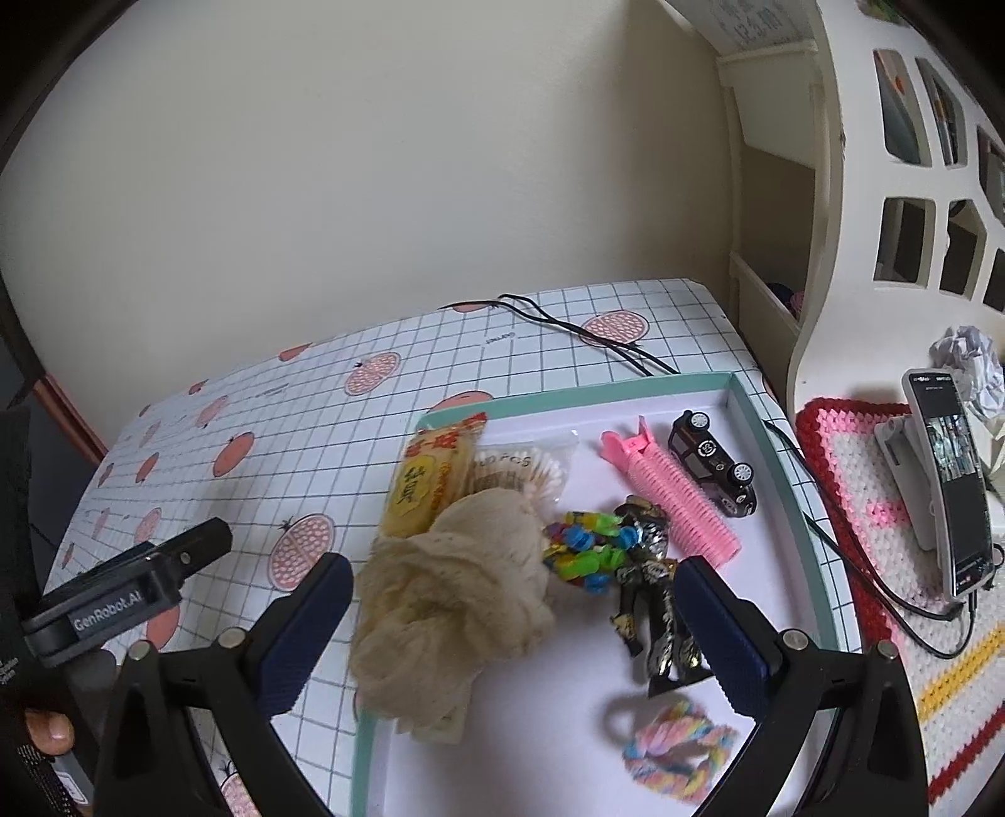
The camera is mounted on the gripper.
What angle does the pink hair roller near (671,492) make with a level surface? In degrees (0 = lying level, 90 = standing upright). 1 degree
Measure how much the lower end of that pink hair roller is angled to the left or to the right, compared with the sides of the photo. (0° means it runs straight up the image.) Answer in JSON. {"direction": "right", "degrees": 39}
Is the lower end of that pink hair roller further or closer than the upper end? closer
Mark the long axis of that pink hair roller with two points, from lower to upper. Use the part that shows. (726,563) and (613,424)
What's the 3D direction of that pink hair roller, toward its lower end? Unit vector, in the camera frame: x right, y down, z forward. x=0.36, y=0.58, z=-0.73
